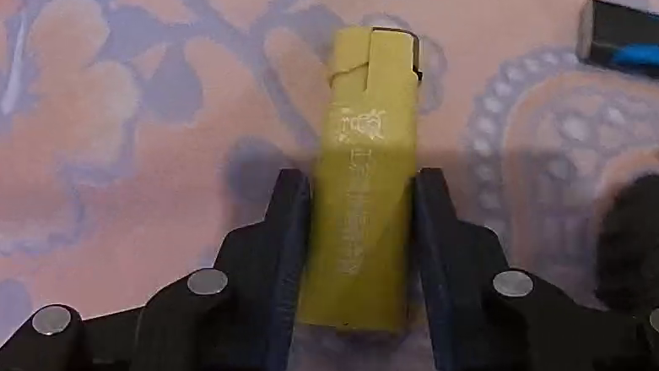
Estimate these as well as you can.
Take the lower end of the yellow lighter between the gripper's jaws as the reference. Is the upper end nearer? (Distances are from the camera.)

no

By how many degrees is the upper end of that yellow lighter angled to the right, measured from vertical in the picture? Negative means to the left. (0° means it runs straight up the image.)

6

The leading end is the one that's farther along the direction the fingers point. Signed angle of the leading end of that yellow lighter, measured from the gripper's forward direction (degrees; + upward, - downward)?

42

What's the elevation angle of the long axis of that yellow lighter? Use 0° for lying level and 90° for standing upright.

3°

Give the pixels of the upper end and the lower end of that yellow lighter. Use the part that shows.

x=376, y=26 and x=344, y=332

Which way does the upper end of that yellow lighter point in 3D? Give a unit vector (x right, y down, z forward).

x=0.12, y=-0.95, z=0.30

